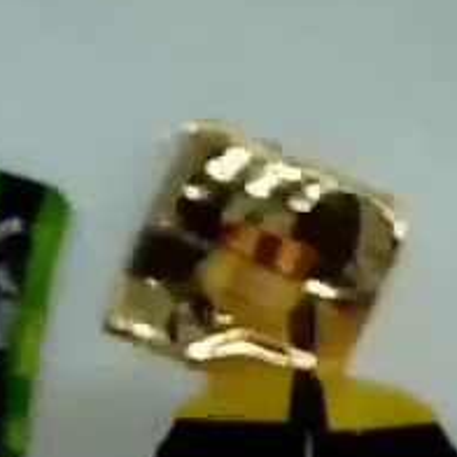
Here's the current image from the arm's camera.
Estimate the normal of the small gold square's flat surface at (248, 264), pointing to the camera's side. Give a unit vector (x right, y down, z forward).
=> [-0.02, -0.12, -0.99]
